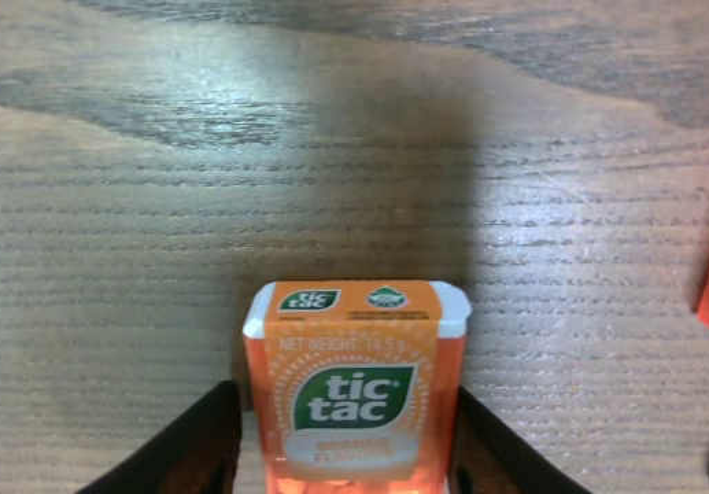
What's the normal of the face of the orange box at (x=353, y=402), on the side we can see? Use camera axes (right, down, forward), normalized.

x=0.03, y=0.35, z=-0.94

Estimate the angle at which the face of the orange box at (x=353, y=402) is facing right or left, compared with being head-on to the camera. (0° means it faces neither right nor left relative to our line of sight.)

right by 2 degrees

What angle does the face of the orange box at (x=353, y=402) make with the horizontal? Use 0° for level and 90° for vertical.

2 degrees

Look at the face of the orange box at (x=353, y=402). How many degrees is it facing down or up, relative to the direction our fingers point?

up by 6 degrees

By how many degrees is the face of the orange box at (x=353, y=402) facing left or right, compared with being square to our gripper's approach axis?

right by 3 degrees

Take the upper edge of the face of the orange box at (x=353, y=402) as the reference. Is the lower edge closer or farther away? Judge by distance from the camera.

farther away

